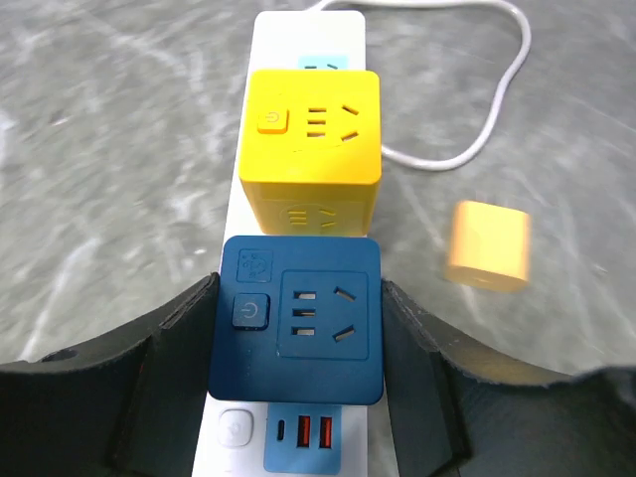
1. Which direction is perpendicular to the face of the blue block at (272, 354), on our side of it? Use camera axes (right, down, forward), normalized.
x=-0.03, y=-0.37, z=-0.93
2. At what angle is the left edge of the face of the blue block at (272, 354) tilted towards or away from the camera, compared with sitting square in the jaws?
away from the camera by 2 deg
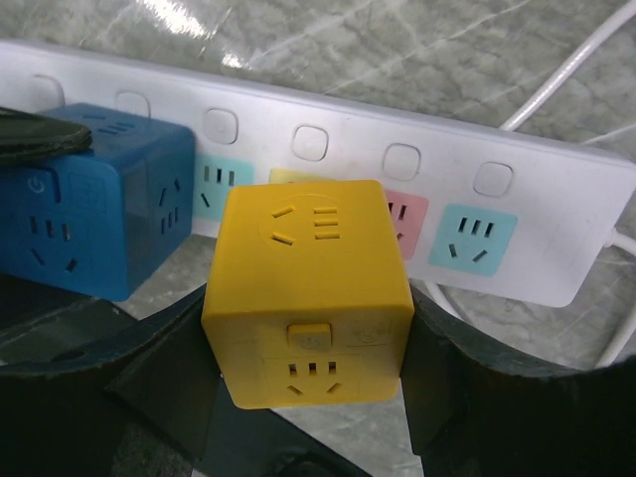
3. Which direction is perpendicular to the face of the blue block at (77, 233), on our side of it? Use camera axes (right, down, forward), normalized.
x=-0.14, y=0.47, z=-0.87
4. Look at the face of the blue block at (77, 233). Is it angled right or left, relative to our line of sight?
left
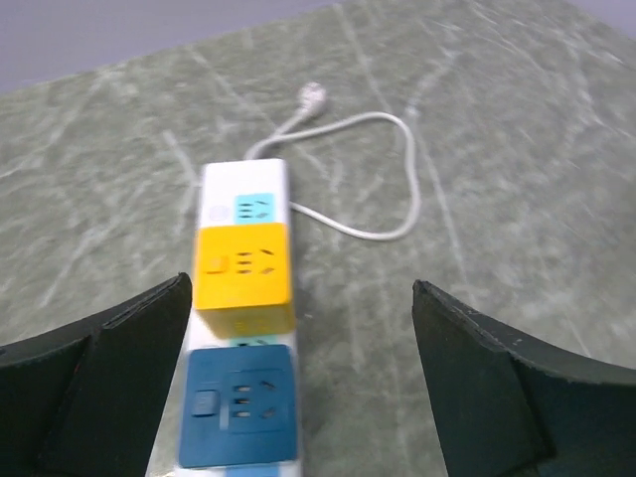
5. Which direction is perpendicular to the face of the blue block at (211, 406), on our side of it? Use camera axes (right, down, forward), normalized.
x=0.01, y=-0.51, z=-0.86
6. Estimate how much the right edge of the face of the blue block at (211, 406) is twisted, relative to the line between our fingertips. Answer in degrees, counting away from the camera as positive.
0
